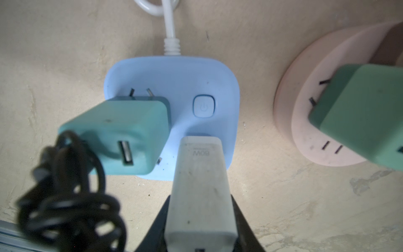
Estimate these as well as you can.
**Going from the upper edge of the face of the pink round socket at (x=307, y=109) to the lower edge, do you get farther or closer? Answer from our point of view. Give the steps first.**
Normal (right, down, forward): (0.00, 0.43, -0.90)
Result: farther

